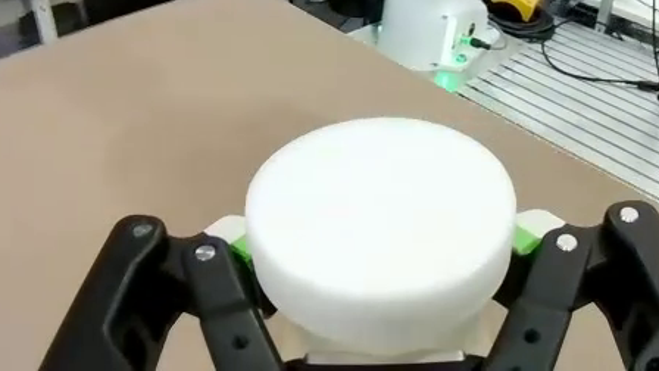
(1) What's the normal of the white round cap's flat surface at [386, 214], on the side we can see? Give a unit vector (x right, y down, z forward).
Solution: x=-0.11, y=-0.71, z=-0.70
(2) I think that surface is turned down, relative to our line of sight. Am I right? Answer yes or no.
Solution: No.
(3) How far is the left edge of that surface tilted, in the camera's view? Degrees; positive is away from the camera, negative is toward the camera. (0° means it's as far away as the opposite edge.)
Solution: 3
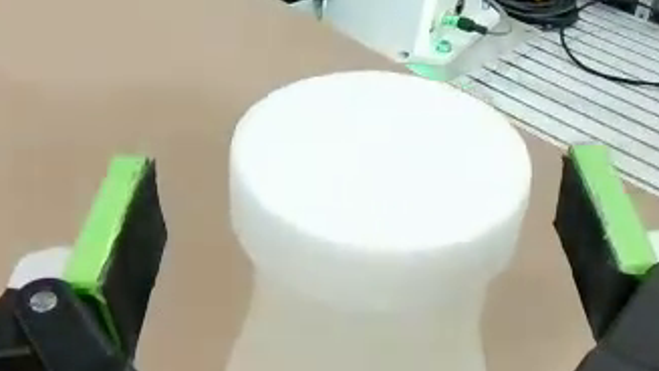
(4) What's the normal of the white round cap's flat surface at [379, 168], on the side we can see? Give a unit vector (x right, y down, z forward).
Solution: x=0.00, y=-0.77, z=-0.64
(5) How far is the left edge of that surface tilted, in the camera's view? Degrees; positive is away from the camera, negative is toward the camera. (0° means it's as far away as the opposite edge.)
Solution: -3
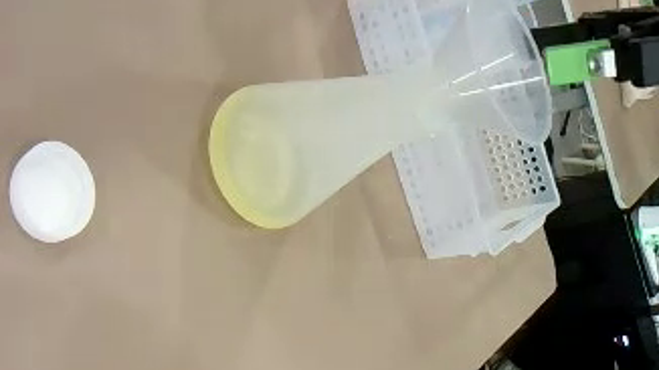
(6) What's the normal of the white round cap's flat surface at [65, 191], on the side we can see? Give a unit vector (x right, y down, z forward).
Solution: x=0.76, y=-0.20, z=-0.62
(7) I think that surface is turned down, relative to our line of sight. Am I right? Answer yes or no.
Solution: No.
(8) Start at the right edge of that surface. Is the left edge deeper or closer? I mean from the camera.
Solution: Closer.
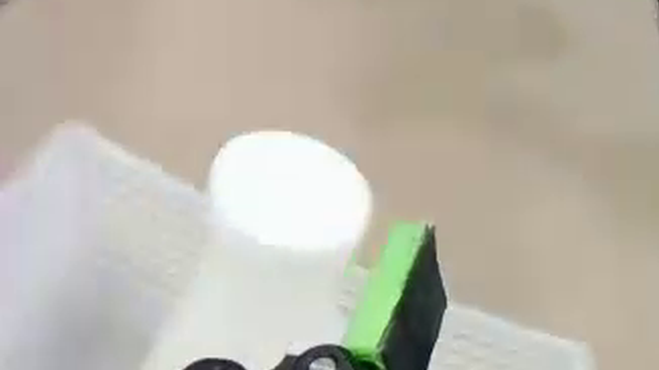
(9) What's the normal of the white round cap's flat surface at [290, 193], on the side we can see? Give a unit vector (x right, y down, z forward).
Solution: x=0.23, y=-0.72, z=-0.65
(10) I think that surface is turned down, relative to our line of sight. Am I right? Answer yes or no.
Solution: No.
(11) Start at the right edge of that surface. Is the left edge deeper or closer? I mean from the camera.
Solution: Closer.
